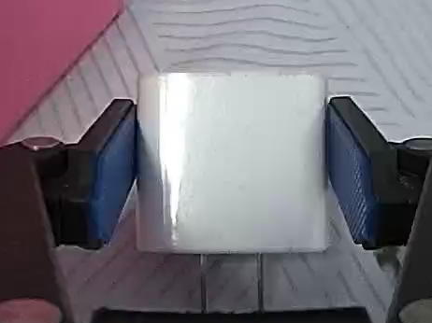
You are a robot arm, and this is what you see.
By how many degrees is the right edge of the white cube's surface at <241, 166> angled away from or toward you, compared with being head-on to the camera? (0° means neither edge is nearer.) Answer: 0 degrees.
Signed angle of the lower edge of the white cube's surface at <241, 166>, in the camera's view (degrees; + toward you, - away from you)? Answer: 0
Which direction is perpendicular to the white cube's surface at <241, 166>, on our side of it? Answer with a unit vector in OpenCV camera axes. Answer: x=-0.03, y=-0.01, z=-1.00
